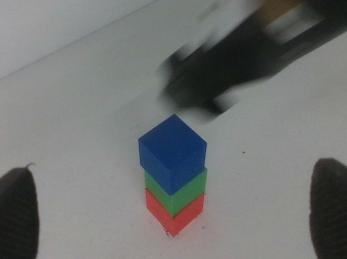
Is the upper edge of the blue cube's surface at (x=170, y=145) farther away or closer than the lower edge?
Farther away
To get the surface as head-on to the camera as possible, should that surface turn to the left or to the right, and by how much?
0°
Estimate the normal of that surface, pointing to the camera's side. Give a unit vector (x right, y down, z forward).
x=0.00, y=-0.53, z=-0.85
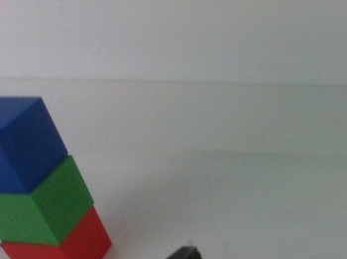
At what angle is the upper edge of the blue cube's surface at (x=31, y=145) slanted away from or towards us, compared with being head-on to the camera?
8° towards
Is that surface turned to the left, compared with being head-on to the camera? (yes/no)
No
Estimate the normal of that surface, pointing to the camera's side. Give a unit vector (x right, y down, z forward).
x=0.89, y=0.08, z=-0.46
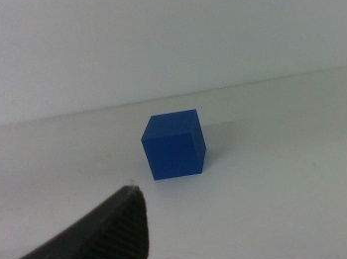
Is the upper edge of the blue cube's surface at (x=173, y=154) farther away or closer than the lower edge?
Closer
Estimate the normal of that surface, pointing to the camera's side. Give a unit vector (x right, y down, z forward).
x=-0.07, y=0.57, z=-0.82
